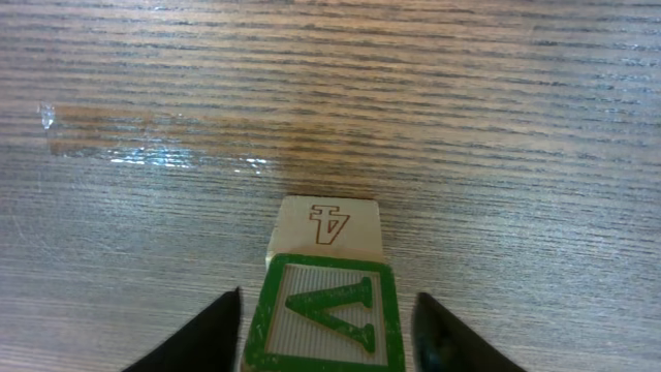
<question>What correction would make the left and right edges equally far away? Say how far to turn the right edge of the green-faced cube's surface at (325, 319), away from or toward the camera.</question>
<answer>turn it toward the camera by 3 deg</answer>
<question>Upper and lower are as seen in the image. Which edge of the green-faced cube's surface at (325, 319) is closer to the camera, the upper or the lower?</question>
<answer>the lower edge</answer>
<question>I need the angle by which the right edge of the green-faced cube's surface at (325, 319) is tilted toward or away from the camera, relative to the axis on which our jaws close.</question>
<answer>away from the camera by 3 deg</answer>
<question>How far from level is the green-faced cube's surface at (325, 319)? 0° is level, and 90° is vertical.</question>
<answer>89 deg</answer>
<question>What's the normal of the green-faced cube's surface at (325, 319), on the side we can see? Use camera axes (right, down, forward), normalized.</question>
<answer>x=0.05, y=-0.84, z=-0.54</answer>
